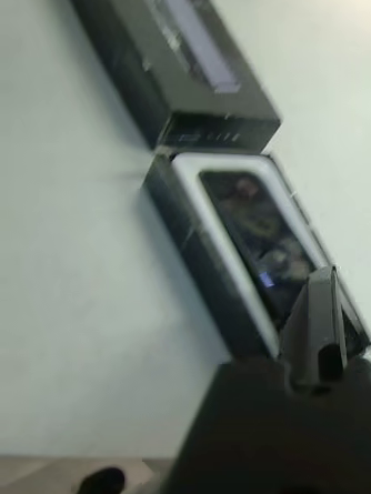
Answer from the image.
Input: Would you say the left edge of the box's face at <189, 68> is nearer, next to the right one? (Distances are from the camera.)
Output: yes
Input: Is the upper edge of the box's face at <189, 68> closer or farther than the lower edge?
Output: farther
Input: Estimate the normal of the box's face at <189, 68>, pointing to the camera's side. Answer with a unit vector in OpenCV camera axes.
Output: (0.26, -0.48, -0.84)
